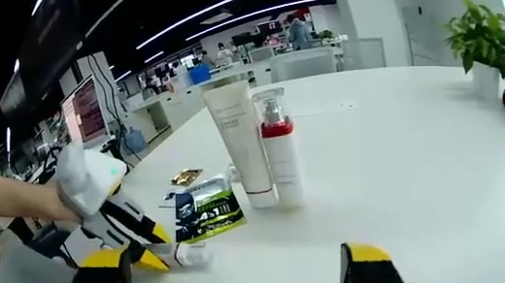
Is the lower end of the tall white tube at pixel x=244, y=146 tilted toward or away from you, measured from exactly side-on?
away from me
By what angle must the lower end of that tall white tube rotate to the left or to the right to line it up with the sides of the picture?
turn it 19° to the left
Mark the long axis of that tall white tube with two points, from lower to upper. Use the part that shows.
x=265, y=207 and x=222, y=85
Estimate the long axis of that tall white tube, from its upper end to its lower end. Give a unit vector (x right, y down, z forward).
x=0.29, y=0.89, z=0.35
